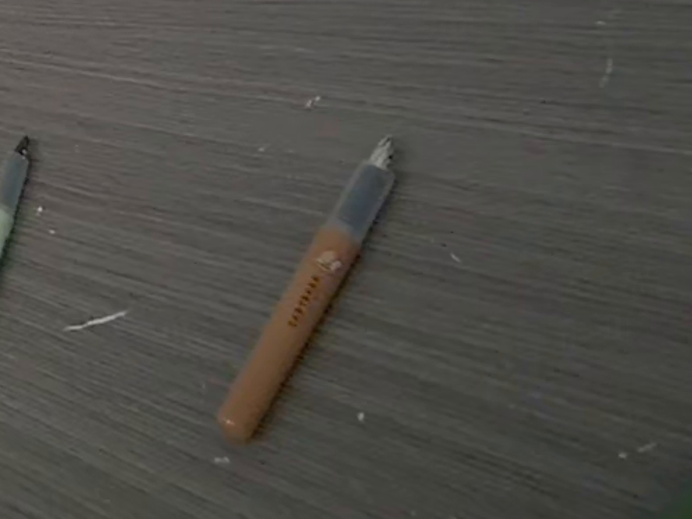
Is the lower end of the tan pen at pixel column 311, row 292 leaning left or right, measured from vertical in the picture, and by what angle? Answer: 29 deg left.
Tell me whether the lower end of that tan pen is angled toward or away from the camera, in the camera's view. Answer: Toward.
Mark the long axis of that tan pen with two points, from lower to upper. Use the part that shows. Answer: column 229, row 438 and column 393, row 144
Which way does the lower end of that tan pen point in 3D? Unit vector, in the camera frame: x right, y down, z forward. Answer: [-0.42, 0.78, -0.46]
